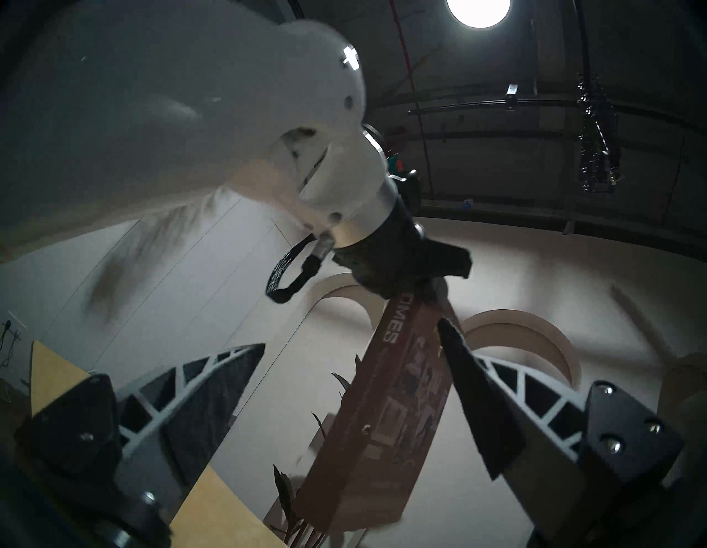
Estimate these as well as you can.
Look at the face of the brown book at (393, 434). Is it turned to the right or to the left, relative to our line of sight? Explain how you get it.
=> Normal (right, down, forward): [0.75, 0.07, -0.66]
Result: right
